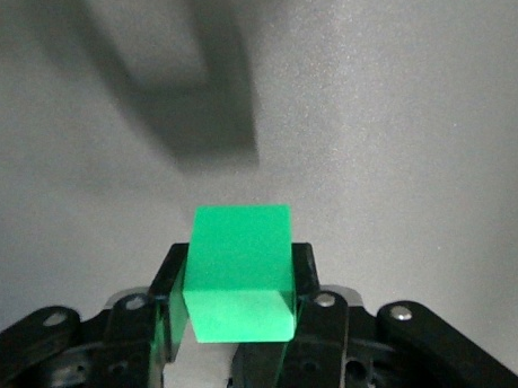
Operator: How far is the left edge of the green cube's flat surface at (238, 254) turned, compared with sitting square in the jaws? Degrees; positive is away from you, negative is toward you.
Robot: -1
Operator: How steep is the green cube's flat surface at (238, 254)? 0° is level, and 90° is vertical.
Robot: 90°
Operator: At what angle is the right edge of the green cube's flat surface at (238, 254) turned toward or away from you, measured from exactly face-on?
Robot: Toward by 4°
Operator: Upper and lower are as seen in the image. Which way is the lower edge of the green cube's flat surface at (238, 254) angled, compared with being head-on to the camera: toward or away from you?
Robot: Toward
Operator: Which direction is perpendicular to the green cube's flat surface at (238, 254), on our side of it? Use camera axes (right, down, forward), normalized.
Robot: [-0.02, -0.67, -0.74]
